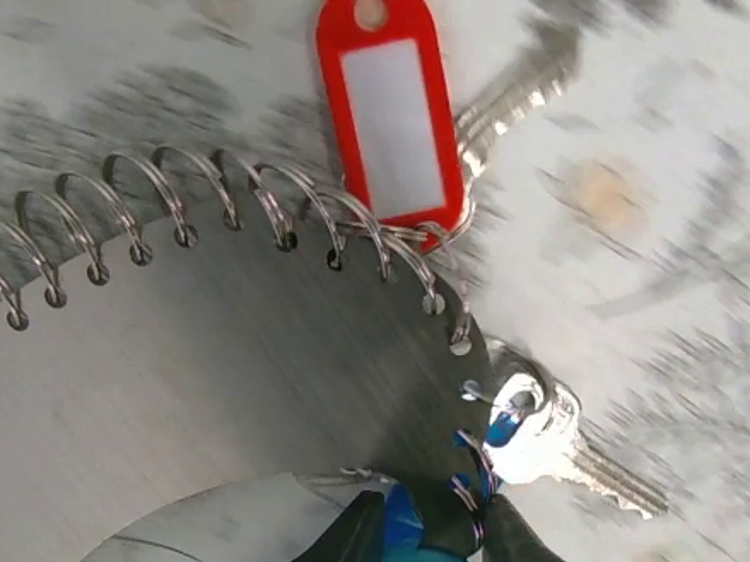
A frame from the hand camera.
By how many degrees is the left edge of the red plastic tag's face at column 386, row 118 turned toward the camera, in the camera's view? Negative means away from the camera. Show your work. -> Normal (right, down, forward): (-0.04, 0.20, -0.98)
Result: -1
